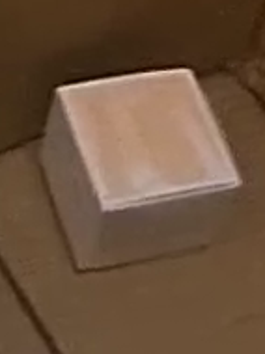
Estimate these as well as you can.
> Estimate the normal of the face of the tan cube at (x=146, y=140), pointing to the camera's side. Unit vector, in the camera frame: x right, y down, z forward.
(0.19, -0.52, -0.83)
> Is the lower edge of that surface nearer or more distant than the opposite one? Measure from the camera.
nearer
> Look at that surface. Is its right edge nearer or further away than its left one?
further away
